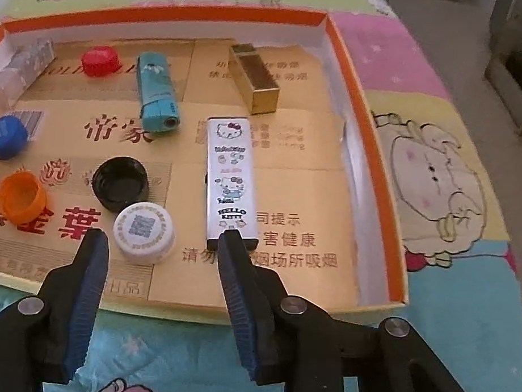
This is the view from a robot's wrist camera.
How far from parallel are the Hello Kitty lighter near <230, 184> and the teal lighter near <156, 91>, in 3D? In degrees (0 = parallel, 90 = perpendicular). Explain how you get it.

Ends: lower <231, 251>; upper <226, 117>
Axis, upper to lower (right, down, forward): x=0.08, y=0.86, z=-0.50
Other ends: upper <149, 51>; lower <162, 132>
Other axis, lower to upper: x=-0.28, y=-0.79, z=0.55
Result: 13°

